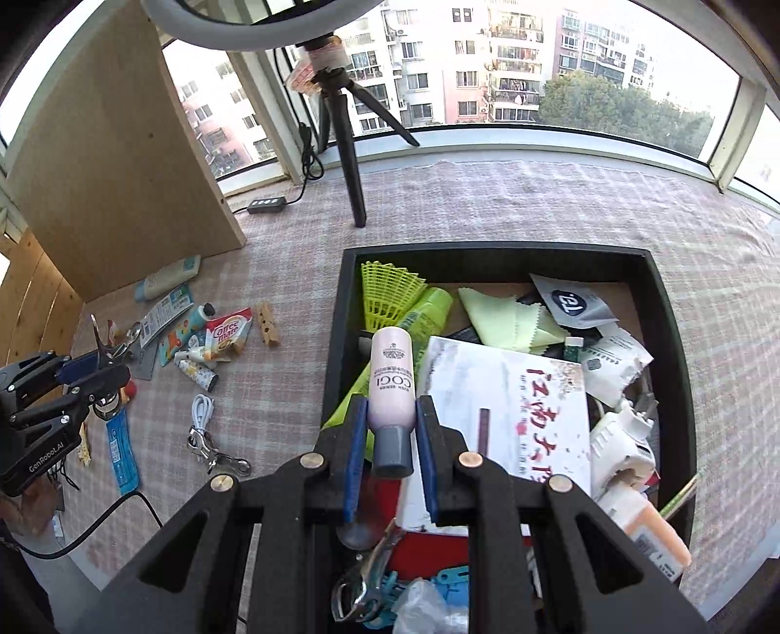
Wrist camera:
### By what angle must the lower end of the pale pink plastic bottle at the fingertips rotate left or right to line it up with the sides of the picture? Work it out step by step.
Ends: lower <390, 479>; upper <393, 326>
Result: Turn it right by 1°

